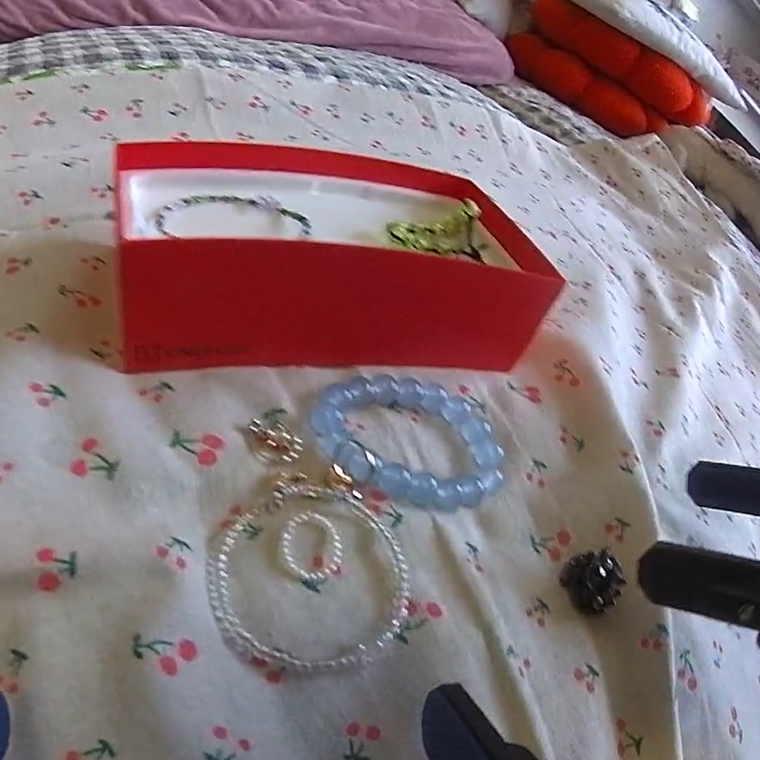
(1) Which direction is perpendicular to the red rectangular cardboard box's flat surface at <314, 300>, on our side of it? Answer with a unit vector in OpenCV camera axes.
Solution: (0.32, 0.71, -0.62)
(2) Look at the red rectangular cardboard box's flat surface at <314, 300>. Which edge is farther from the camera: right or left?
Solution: the right edge
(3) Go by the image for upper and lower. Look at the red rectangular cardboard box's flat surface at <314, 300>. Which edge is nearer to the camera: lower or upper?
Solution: the upper edge
